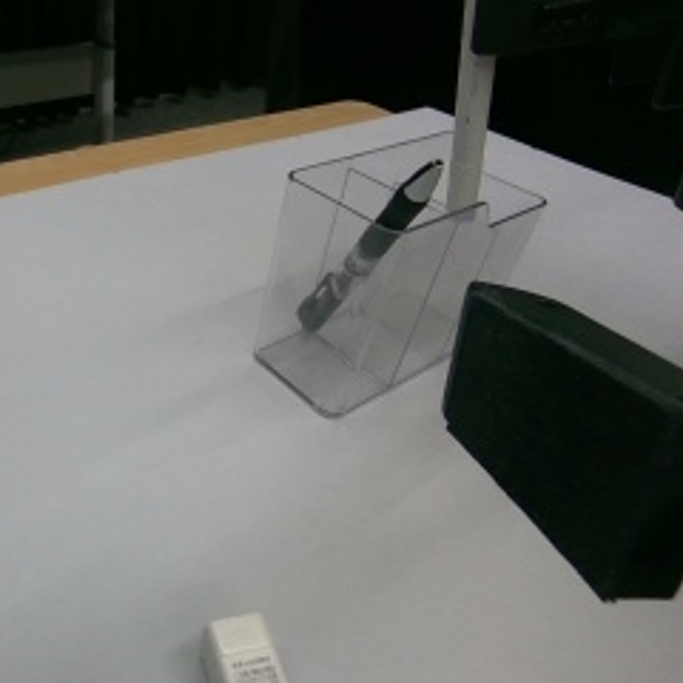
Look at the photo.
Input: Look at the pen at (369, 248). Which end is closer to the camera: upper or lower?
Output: upper
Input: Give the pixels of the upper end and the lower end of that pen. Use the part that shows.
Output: (442, 162) and (302, 326)
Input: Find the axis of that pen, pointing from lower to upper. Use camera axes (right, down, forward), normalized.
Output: x=0.49, y=-0.51, z=-0.71
